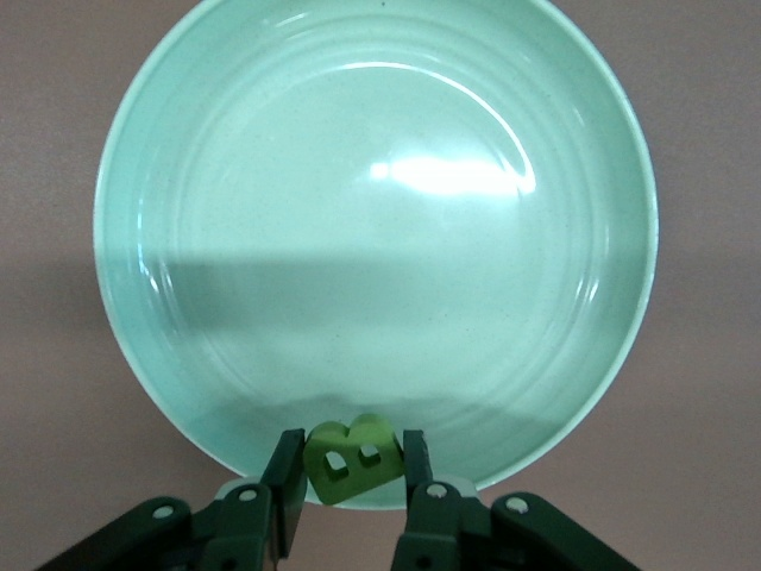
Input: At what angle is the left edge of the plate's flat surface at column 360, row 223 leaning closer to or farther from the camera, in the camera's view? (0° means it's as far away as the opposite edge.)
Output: Farther by 2 degrees
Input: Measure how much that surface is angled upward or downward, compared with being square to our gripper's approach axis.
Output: Down by 1 degree
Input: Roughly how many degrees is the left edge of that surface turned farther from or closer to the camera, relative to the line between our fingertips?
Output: 0 degrees
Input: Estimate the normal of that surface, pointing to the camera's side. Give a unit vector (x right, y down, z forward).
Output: [0.01, 0.12, -0.99]
